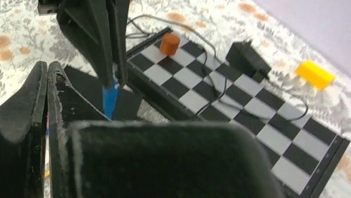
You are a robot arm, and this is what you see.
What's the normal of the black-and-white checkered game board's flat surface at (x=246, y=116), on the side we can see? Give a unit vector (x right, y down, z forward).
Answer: x=0.31, y=-0.62, z=-0.72
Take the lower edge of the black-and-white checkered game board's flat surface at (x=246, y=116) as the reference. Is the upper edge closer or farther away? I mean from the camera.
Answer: farther away
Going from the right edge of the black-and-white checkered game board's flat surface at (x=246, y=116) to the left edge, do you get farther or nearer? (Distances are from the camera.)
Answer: nearer
